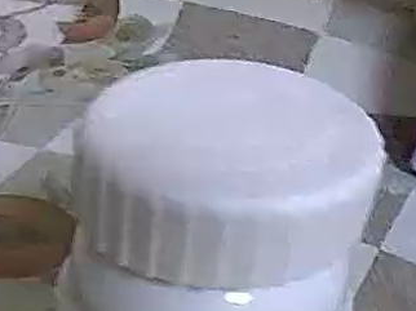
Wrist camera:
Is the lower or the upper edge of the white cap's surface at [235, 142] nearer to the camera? The lower edge.
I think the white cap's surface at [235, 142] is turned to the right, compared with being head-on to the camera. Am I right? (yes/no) Yes.
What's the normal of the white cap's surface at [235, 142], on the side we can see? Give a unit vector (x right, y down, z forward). [0.10, -0.81, -0.58]
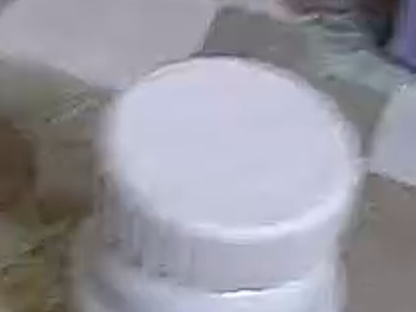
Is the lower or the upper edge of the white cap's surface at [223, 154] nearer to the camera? The lower edge.
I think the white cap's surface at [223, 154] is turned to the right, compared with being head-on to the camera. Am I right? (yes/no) Yes.
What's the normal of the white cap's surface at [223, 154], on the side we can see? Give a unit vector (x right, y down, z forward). [0.12, -0.67, -0.74]
